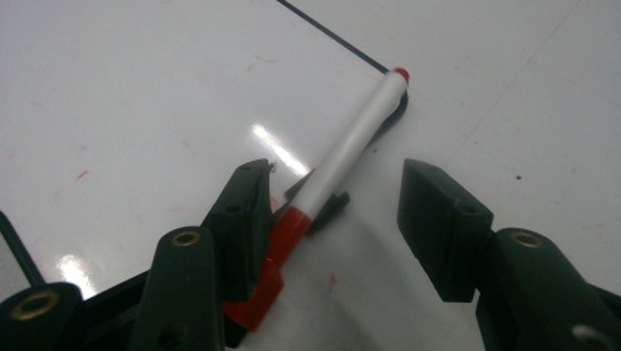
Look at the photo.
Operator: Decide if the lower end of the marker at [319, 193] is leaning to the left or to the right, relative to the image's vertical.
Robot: Left
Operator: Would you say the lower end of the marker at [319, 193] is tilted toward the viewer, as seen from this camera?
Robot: Yes
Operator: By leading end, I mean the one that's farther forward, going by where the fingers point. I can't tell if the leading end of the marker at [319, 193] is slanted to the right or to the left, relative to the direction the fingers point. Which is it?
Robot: Right
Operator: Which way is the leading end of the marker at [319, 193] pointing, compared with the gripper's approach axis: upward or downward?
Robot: Up
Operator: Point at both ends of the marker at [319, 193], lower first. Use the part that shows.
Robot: [235, 322] and [400, 67]
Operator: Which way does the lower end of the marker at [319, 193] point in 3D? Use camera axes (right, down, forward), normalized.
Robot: (-0.50, 0.73, -0.45)
